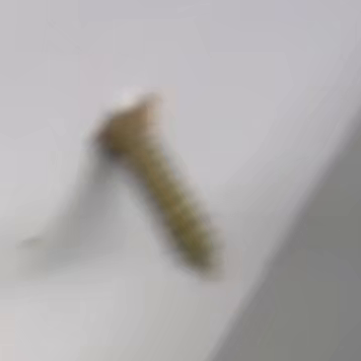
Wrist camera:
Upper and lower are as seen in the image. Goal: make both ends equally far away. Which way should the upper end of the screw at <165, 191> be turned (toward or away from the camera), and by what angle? turn it 15 deg away from the camera
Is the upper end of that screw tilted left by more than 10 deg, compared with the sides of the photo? yes
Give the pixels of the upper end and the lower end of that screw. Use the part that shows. <116, 109> and <213, 272>
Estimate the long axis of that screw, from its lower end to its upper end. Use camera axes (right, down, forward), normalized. (-0.54, -0.80, -0.26)
